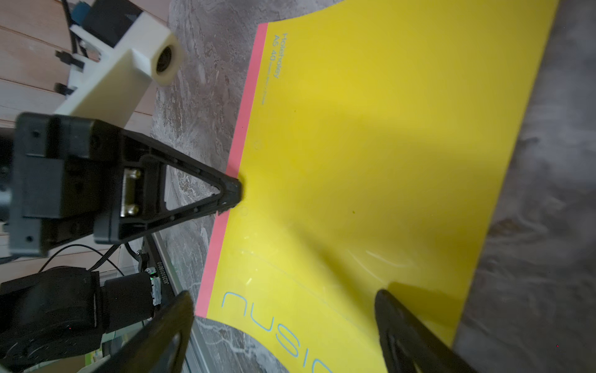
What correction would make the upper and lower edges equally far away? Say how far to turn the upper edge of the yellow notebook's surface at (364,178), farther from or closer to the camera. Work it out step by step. Normal (right, down, forward): x=-0.62, y=0.00, z=-0.79
Result: turn it 2 deg closer to the camera
